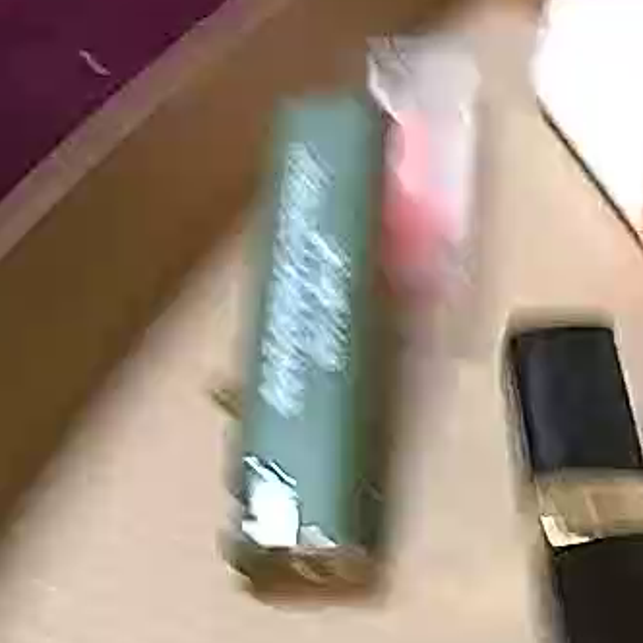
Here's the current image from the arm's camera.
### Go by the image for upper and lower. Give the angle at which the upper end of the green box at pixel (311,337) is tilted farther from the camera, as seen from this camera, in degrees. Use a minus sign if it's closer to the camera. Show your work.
Ends: upper (335,92); lower (304,584)
Axis, lower to upper (right, down, forward): [0.03, -0.85, 0.52]
Result: 32

